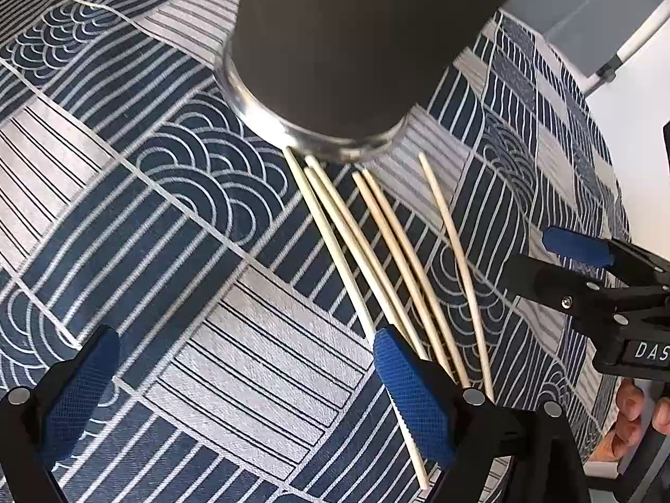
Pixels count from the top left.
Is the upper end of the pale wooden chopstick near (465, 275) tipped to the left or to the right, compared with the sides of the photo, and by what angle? 16 degrees to the left
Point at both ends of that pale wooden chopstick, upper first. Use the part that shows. (420, 153) and (490, 403)
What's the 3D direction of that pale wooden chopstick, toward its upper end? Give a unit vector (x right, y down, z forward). [-0.31, -0.95, 0.11]
